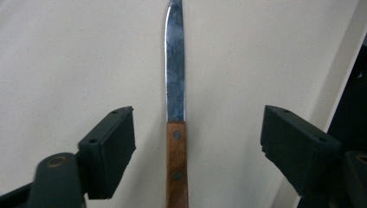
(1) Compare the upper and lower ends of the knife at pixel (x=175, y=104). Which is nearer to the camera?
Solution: The lower end
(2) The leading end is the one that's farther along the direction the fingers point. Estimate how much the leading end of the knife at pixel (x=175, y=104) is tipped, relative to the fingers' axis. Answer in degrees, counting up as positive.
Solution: 63
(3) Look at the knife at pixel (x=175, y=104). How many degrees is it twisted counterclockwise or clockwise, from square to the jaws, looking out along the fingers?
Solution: Counterclockwise by 1 deg
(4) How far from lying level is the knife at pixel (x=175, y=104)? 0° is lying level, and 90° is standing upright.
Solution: 1 deg
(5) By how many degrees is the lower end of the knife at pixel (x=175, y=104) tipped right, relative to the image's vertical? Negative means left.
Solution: 0
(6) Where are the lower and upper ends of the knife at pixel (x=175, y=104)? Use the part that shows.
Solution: (x=176, y=207) and (x=174, y=0)
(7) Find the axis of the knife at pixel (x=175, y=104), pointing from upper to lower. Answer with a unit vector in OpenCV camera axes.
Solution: x=0.01, y=0.99, z=-0.15
